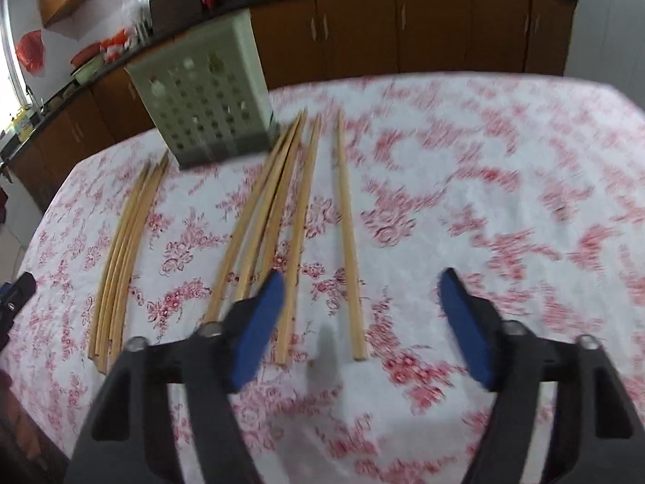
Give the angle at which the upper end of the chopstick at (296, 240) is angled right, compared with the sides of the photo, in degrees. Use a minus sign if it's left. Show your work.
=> Ends: upper (318, 116); lower (283, 364)
Result: 8
